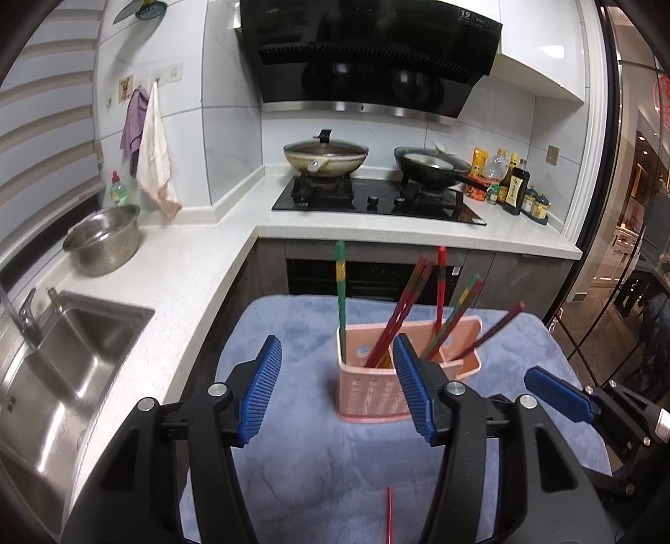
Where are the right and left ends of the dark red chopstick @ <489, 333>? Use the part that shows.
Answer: <524, 303> and <453, 361>
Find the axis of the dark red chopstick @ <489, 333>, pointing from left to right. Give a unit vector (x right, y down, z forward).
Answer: x=0.33, y=-0.67, z=-0.66
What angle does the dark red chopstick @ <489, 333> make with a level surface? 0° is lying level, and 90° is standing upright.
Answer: 71°
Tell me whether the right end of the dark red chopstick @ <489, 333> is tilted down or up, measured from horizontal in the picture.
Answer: up
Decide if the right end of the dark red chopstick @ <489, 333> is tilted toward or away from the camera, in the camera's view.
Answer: toward
